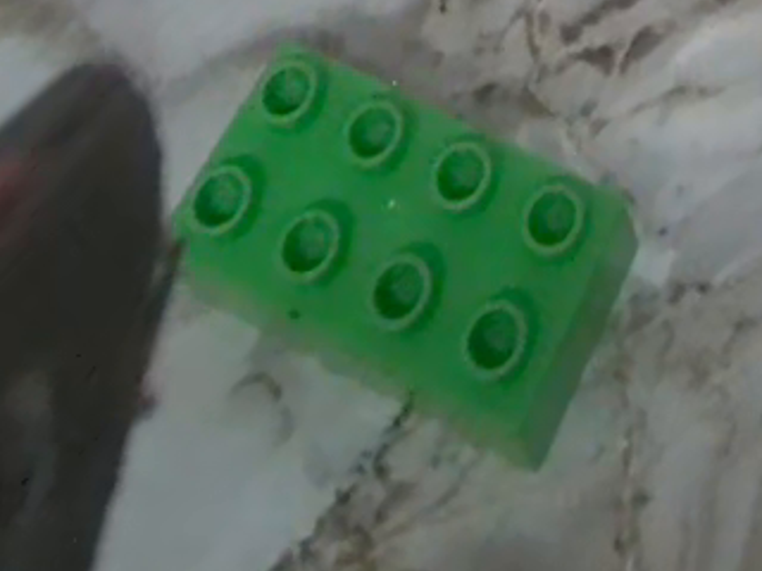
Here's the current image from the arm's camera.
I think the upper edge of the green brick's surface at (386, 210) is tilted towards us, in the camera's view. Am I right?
Nope.
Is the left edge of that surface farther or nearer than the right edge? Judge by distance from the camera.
Farther.
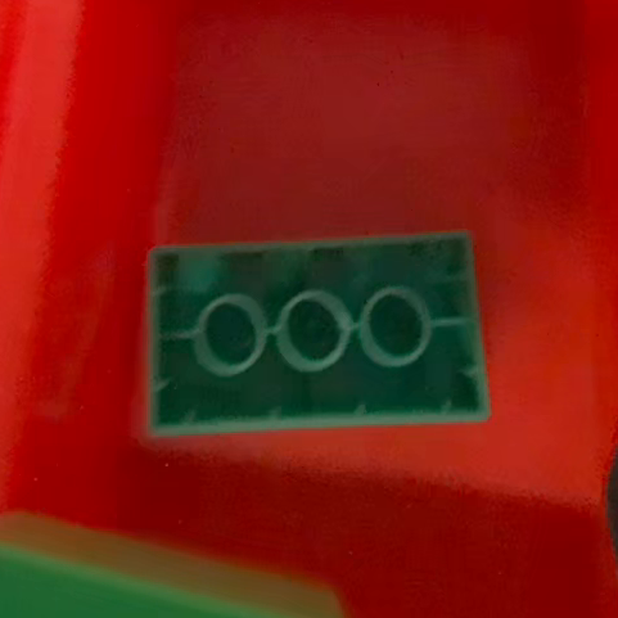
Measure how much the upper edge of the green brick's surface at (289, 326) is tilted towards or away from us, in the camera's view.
Towards by 2 deg.
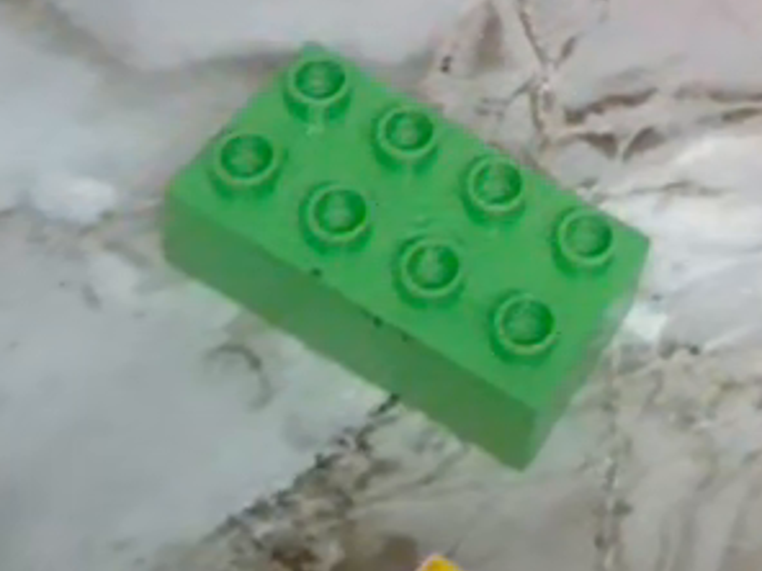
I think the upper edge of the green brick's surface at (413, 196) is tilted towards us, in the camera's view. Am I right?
Nope.
